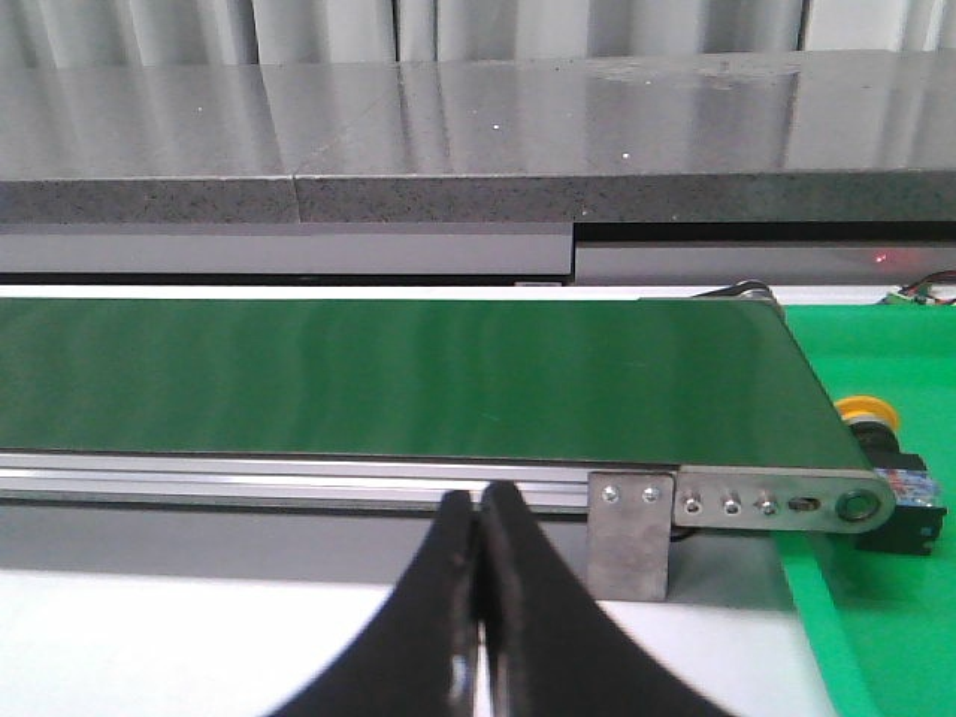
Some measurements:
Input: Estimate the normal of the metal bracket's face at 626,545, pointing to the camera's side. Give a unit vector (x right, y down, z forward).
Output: [-0.14, 0.48, -0.86]
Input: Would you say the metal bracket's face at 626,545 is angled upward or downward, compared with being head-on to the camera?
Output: down
